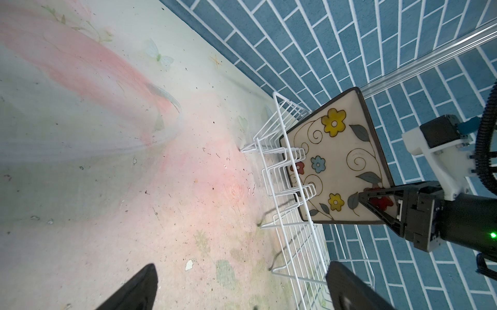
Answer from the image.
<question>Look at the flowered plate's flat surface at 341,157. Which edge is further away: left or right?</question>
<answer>Left.</answer>
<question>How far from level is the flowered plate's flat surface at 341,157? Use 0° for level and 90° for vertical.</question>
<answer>74 degrees.</answer>
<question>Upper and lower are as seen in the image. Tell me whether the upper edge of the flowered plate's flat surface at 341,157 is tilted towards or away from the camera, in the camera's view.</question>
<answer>Towards.</answer>
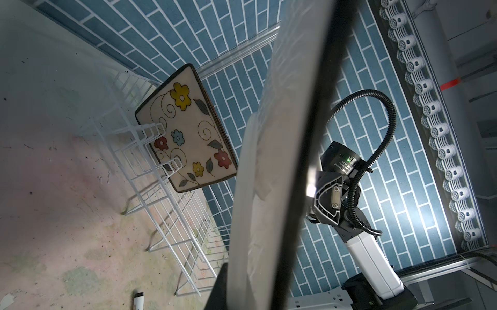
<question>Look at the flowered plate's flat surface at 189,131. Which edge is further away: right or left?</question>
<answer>Left.</answer>
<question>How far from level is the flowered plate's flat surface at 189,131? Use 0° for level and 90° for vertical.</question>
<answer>72 degrees.</answer>
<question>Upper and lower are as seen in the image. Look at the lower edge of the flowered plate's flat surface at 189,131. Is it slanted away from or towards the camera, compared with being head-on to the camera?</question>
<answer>Away.</answer>
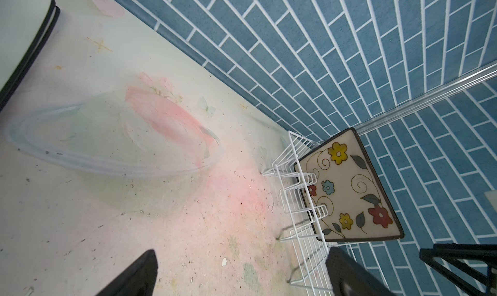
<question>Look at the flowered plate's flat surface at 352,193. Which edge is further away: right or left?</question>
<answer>Left.</answer>
